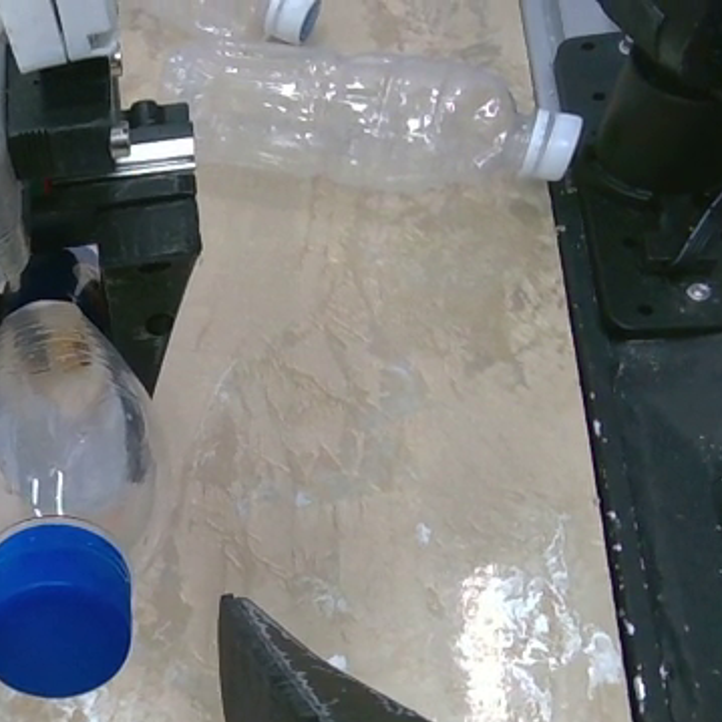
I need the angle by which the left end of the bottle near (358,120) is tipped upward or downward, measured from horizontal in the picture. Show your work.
Ends: left (161,94); right (574,150)
Result: 8 deg upward
